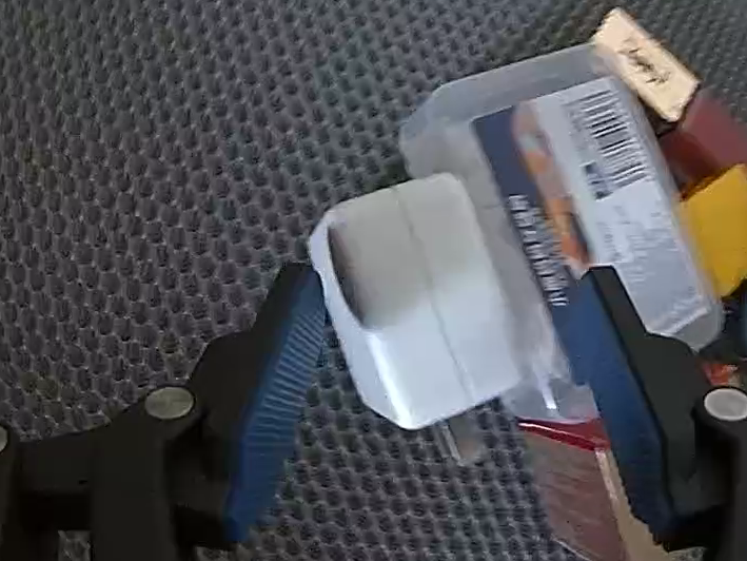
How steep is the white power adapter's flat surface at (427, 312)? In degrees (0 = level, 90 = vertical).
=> 9 degrees
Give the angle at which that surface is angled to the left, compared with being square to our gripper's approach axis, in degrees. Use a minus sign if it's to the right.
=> -16
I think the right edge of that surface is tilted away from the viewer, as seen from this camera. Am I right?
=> Yep
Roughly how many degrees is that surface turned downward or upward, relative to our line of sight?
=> Downward by 9 degrees
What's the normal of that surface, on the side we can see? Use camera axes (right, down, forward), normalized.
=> [0.16, 0.10, -0.98]
